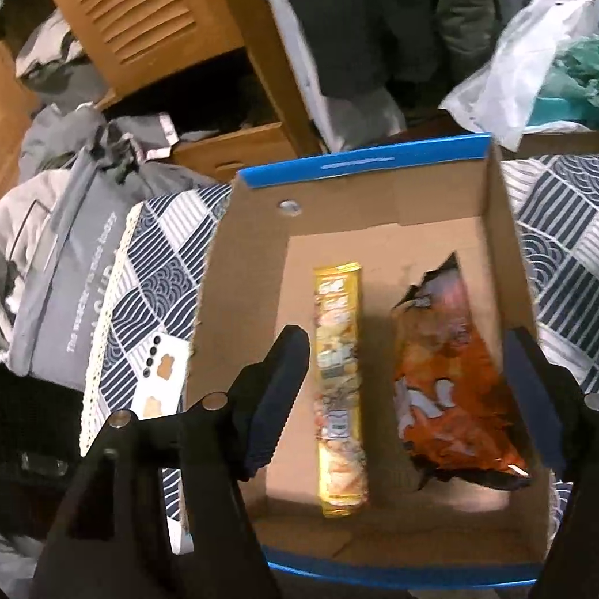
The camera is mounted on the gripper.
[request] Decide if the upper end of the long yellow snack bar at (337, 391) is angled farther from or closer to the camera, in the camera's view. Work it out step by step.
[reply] Ends: upper (338, 261); lower (343, 518)
Axis, lower to upper (right, down, forward): (0.07, -0.92, 0.39)
Result: Farther.
